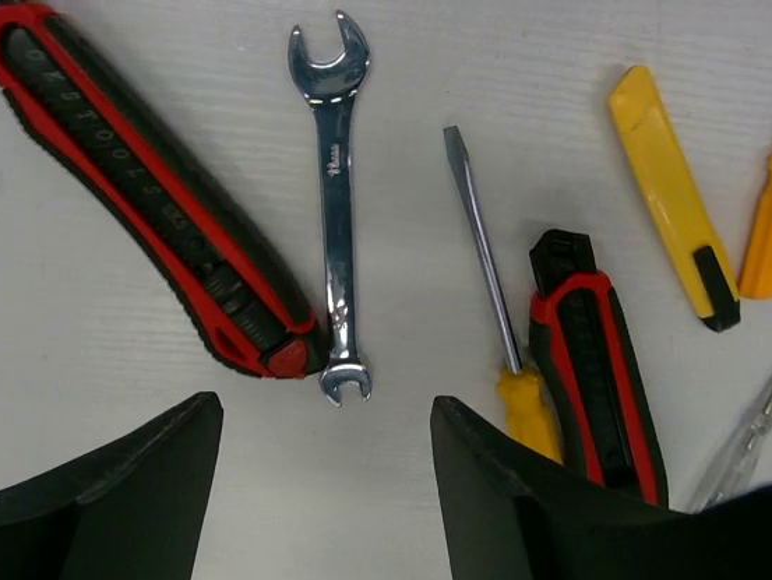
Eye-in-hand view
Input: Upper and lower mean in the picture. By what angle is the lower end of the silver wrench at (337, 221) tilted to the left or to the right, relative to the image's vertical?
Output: to the right by 3°
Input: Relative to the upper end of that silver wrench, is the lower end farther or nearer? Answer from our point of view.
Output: farther
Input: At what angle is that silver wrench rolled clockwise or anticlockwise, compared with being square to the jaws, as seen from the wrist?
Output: anticlockwise by 3°
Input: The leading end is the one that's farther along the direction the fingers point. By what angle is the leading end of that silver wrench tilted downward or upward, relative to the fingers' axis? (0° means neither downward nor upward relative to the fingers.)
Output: upward by 66°
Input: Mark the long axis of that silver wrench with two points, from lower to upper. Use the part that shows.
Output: (346, 404) and (326, 11)
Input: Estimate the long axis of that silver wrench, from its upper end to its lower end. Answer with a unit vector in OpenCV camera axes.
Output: x=0.02, y=0.93, z=0.36
